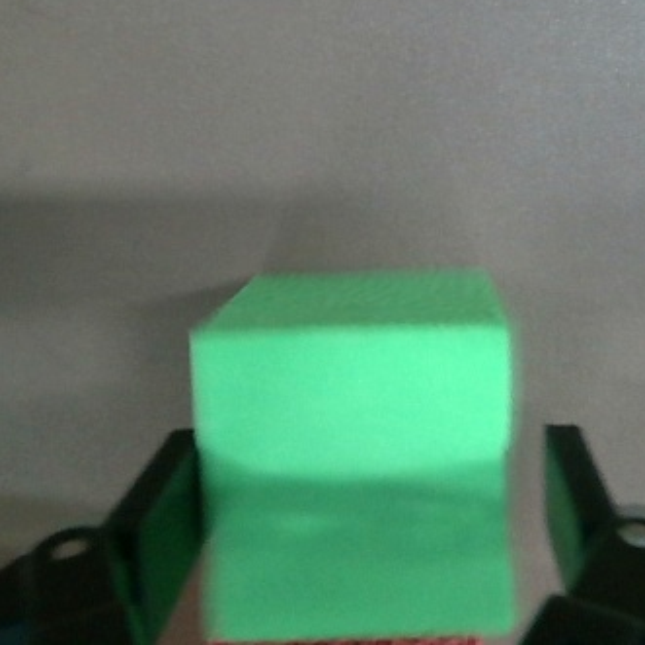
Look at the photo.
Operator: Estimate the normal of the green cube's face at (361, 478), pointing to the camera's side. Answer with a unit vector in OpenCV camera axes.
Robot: (-0.11, 0.22, -0.97)
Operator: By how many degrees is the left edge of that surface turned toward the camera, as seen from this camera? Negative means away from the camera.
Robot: -4
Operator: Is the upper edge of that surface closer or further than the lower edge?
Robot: Closer.
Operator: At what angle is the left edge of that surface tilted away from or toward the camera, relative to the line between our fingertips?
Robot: 1° toward.
